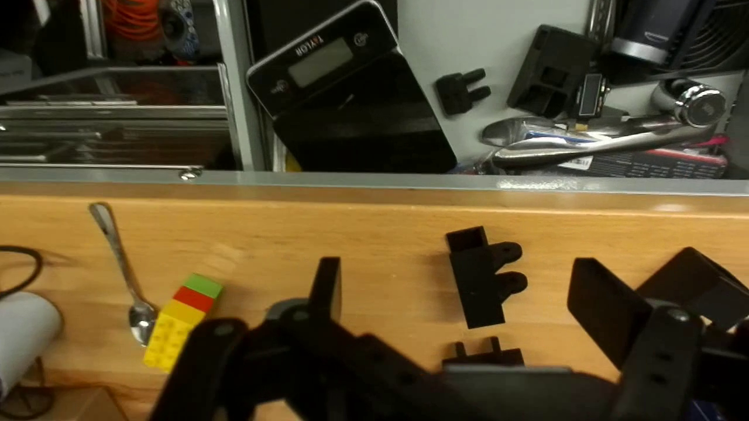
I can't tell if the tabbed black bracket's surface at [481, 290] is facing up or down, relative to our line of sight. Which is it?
down

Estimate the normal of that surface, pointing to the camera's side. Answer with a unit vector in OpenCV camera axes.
[-0.12, 0.42, -0.90]

